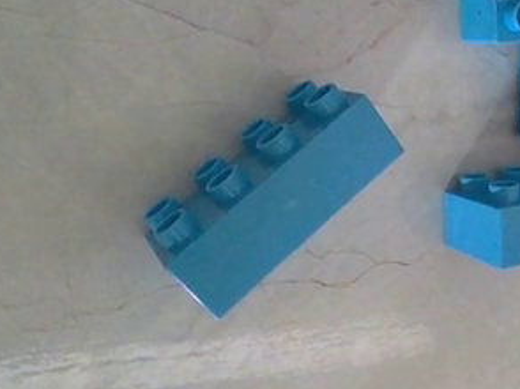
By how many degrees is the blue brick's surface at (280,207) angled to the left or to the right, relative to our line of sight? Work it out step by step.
Normal (right, down, forward): (0.27, 0.17, -0.95)
Result: 18 degrees to the right

